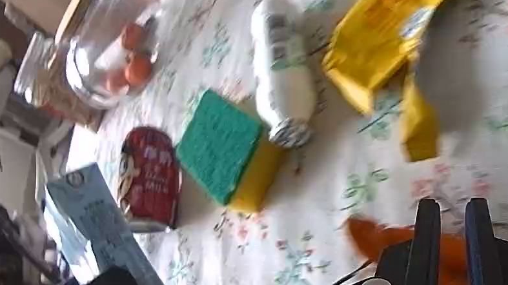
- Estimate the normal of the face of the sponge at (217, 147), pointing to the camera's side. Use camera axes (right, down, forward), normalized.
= x=-0.71, y=-0.31, z=-0.63
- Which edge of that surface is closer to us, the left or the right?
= the right edge
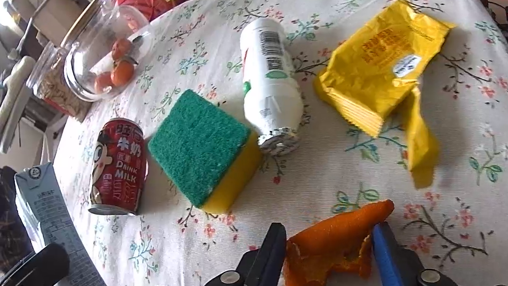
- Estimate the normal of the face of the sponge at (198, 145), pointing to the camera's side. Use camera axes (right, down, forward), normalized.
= x=-0.47, y=-0.40, z=-0.79
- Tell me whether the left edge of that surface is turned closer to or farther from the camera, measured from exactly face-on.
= farther from the camera
